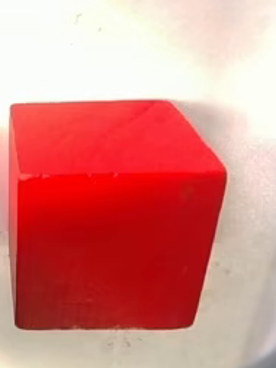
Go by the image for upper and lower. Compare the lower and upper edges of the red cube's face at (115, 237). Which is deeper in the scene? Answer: the lower edge
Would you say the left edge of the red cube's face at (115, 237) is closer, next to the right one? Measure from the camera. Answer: yes
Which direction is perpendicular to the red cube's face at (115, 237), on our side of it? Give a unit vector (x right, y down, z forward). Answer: (0.24, 0.45, -0.86)
